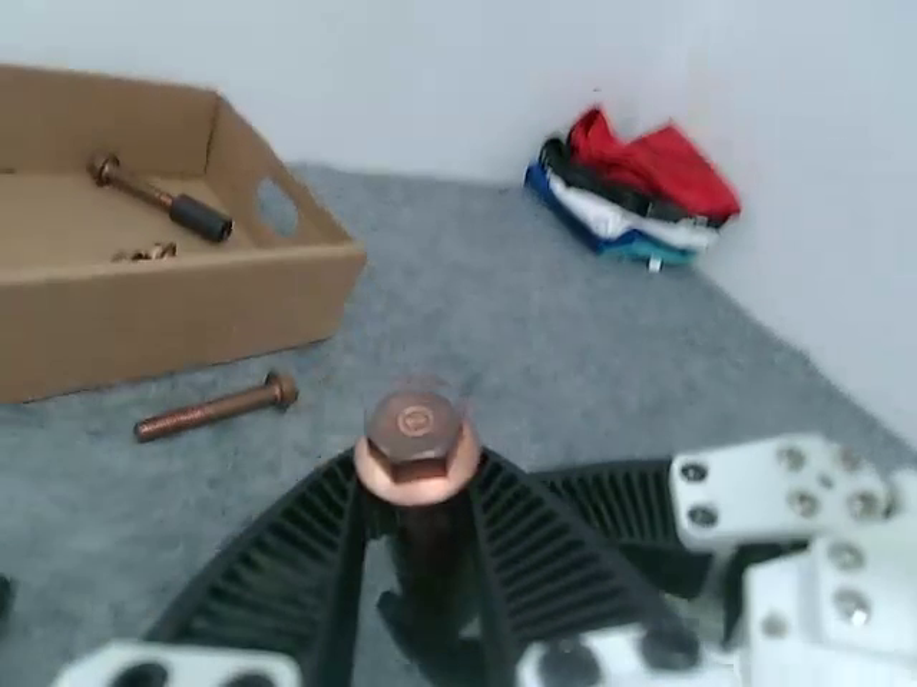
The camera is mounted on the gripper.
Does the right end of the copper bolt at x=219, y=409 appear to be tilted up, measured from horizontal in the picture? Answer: Yes.
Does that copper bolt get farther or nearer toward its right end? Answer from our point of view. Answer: Farther.
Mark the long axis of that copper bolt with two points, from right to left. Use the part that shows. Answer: x=296, y=386 and x=134, y=434
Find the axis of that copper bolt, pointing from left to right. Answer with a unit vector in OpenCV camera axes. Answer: (0.73, -0.22, 0.65)
